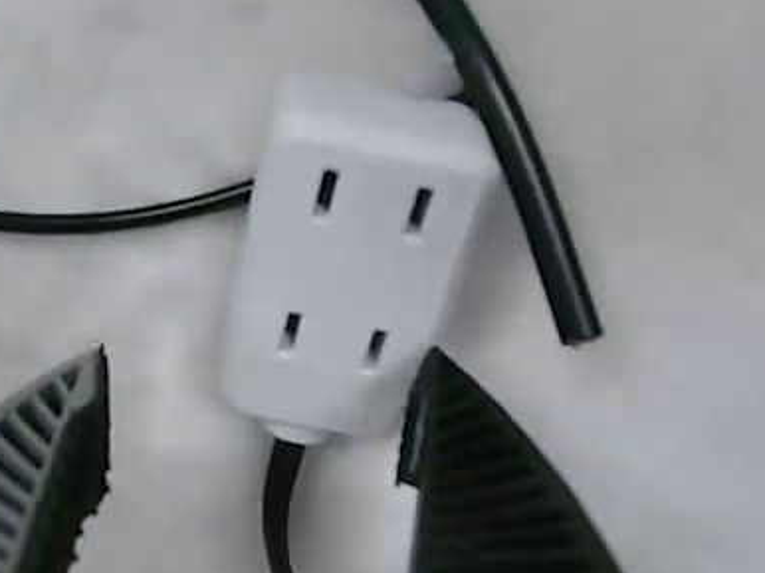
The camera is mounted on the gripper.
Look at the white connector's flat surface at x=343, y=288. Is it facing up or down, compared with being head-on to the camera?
Down
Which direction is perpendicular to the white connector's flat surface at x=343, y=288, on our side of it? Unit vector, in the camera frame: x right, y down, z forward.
[0.04, 0.50, -0.87]
